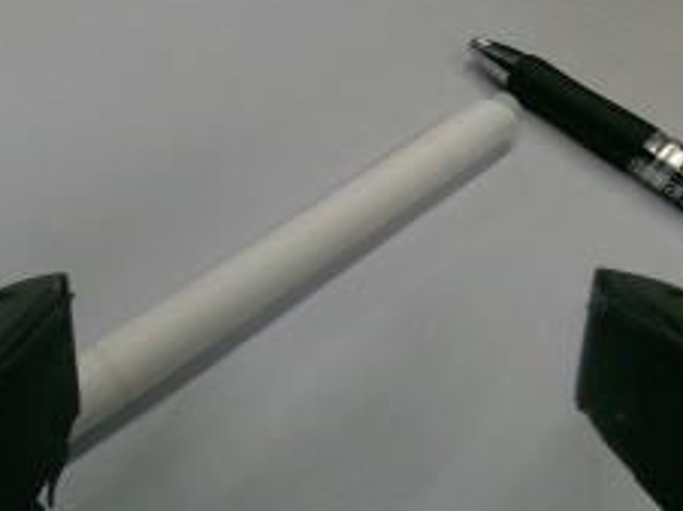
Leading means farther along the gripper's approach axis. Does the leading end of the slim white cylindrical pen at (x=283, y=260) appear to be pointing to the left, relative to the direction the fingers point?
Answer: No.
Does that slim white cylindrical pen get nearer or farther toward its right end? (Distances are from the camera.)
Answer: Farther.
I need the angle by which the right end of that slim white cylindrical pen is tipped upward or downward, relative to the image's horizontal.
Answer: Up by 34°.
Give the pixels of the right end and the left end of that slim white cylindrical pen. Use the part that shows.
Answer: (x=516, y=103) and (x=57, y=412)
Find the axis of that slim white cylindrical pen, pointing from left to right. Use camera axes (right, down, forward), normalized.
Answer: [0.72, -0.51, 0.48]
